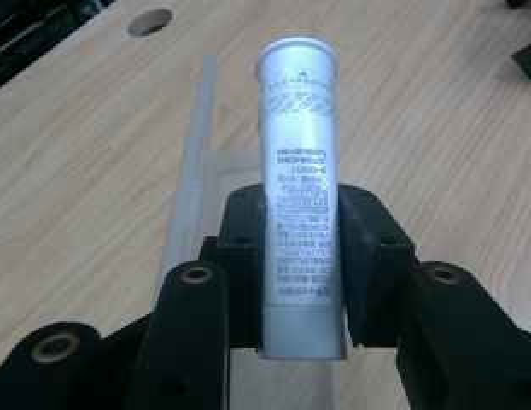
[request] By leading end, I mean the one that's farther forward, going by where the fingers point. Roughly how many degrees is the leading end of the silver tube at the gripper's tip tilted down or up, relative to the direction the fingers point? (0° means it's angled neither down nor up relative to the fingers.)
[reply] 55 deg up
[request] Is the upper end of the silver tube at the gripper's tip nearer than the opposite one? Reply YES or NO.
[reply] NO
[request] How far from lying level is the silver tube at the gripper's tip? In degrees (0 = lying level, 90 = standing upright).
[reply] 17 deg
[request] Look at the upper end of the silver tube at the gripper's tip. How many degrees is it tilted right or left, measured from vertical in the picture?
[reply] 1 deg left
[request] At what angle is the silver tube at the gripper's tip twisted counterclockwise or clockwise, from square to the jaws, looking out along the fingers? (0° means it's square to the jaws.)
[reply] 0 deg
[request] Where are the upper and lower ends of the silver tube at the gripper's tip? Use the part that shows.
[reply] column 298, row 38 and column 304, row 360
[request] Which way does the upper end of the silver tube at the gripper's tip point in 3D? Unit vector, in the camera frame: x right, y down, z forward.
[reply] (0.01, -0.96, 0.28)
